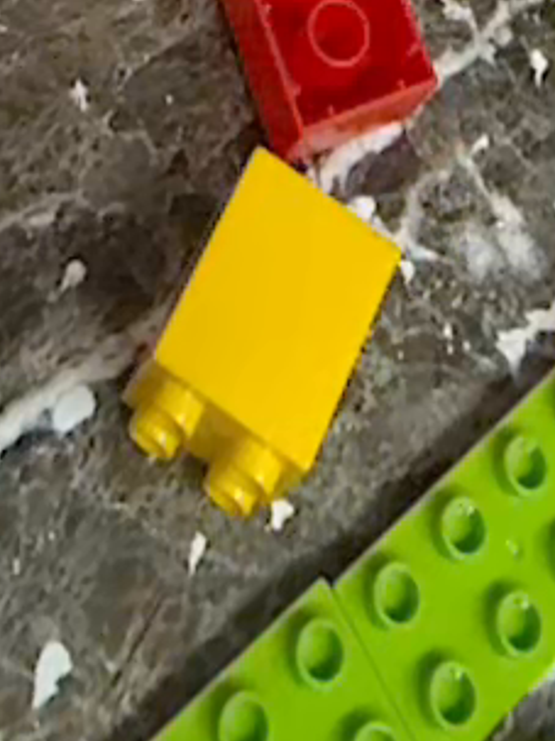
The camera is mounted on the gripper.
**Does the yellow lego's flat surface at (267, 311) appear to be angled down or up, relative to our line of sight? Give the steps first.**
Normal (right, down, forward): (0.25, -0.20, -0.95)
Result: Up

